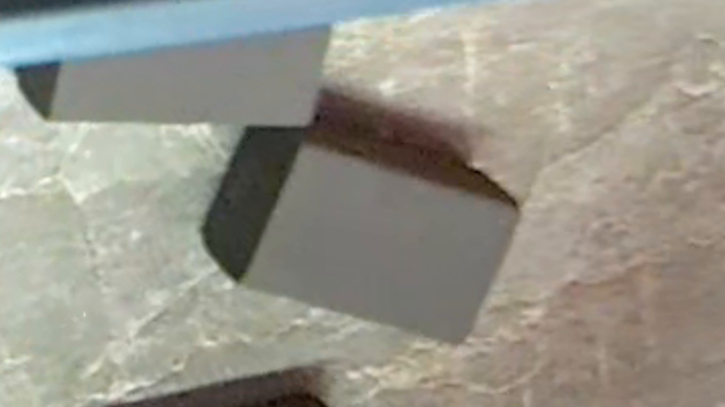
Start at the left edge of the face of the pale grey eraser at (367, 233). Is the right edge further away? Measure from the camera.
yes
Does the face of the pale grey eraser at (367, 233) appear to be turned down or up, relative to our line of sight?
down
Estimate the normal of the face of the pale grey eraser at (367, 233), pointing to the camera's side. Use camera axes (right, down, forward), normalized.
[0.58, 0.56, -0.59]
